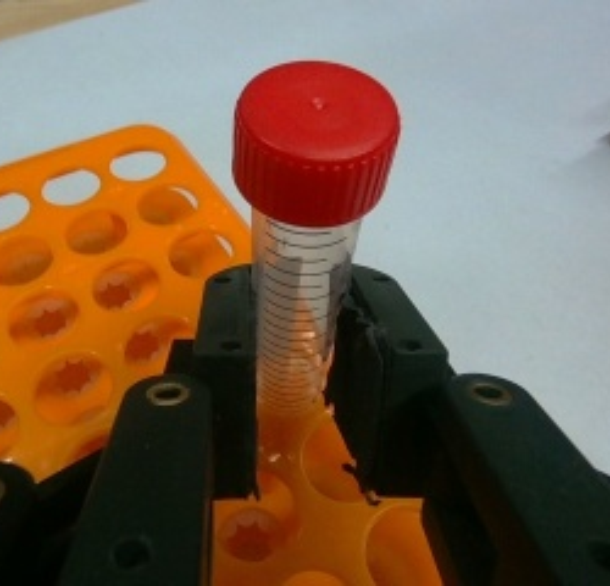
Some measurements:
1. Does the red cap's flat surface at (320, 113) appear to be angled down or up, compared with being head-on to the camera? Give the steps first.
Normal (right, down, forward): [0.09, -0.53, -0.84]
Result: up
